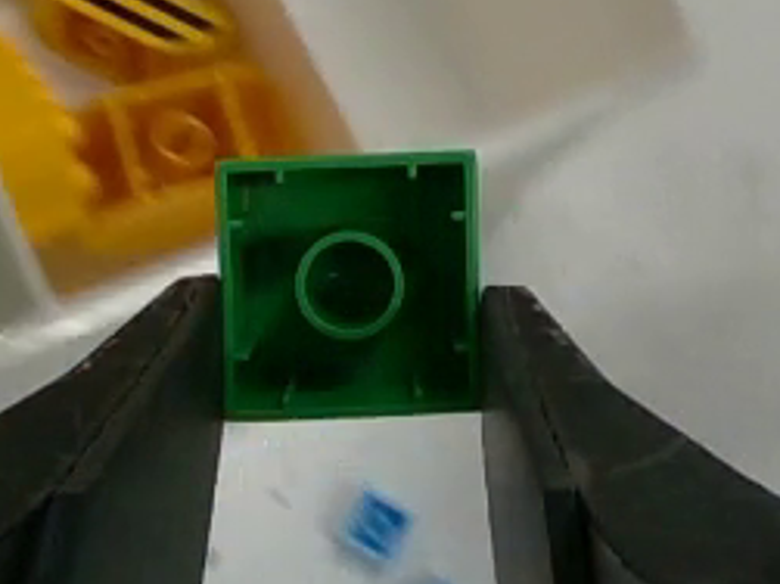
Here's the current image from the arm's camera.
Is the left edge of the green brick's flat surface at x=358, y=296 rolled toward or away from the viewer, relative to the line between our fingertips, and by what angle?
toward the viewer by 3 degrees
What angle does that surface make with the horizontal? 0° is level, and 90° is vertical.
21 degrees
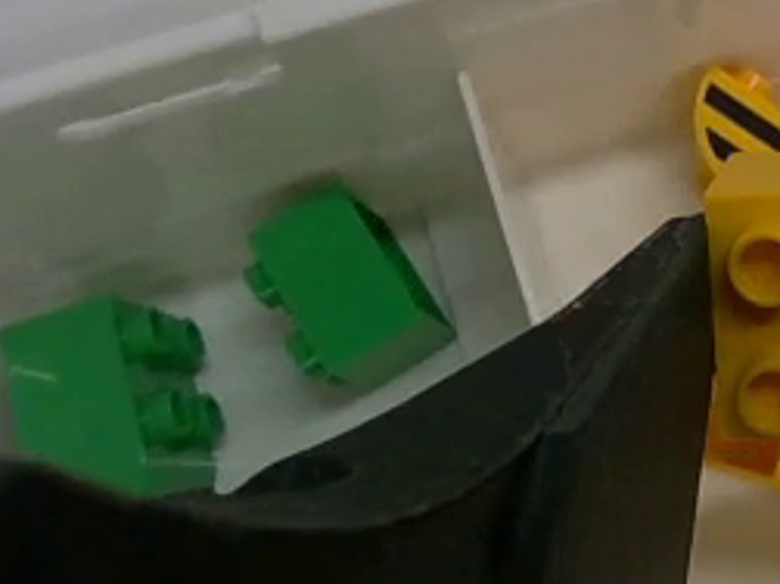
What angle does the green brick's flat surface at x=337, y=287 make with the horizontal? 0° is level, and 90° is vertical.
2 degrees
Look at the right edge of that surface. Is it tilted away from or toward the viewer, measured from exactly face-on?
toward the viewer
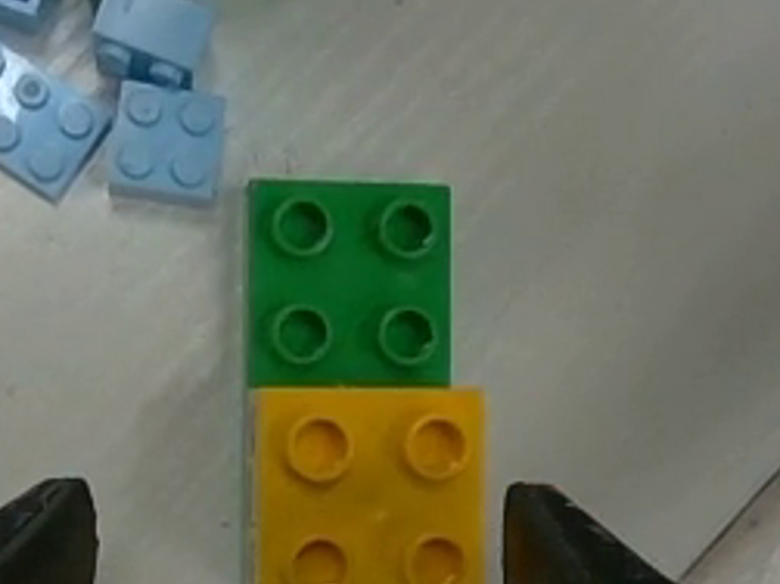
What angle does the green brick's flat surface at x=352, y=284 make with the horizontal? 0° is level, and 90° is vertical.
3 degrees
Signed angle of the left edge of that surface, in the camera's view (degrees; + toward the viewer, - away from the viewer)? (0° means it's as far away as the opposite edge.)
7
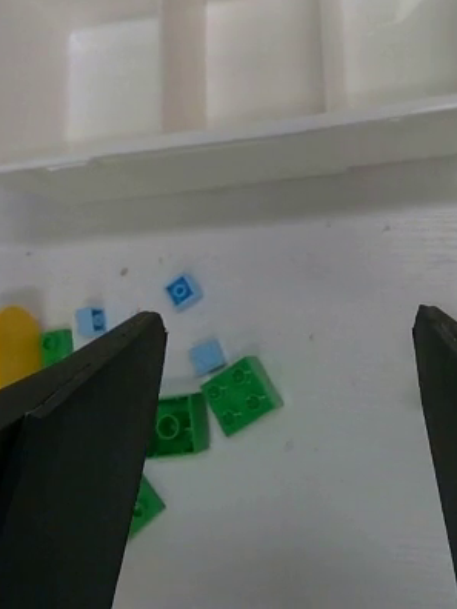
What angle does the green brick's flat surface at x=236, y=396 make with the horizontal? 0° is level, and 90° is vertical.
4 degrees
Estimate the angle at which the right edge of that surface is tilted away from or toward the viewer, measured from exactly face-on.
toward the viewer by 16 degrees
